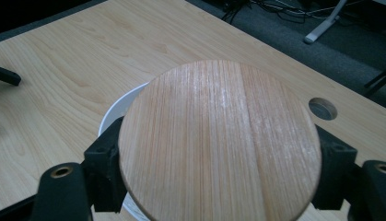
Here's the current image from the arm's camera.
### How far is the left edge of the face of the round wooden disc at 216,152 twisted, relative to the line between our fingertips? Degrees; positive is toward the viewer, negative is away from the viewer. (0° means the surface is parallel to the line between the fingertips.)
-1

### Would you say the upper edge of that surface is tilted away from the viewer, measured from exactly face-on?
yep

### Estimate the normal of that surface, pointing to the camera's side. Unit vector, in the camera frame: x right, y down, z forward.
[0.00, -0.54, -0.84]

